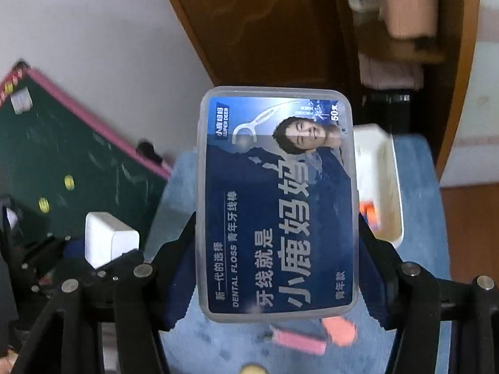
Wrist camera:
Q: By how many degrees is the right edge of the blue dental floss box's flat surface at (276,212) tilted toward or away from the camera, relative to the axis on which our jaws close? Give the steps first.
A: Normal (right, down, forward): [-0.02, -0.04, -1.00]
Line between the fingertips: [0.99, 0.01, -0.10]
Result: Away from the camera by 5 degrees
